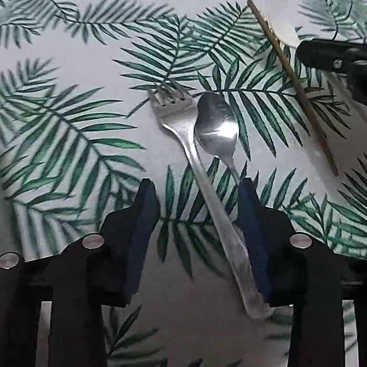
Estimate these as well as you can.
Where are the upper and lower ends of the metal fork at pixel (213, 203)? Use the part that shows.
(165, 84) and (263, 319)
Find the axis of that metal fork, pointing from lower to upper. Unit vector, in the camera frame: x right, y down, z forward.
x=-0.34, y=-0.90, z=0.27
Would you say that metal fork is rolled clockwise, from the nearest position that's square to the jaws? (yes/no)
No
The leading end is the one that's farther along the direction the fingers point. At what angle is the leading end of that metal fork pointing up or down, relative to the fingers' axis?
Up by 45 degrees
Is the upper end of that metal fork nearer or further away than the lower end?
Further away
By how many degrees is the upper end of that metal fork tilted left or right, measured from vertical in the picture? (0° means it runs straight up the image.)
Left by 23 degrees
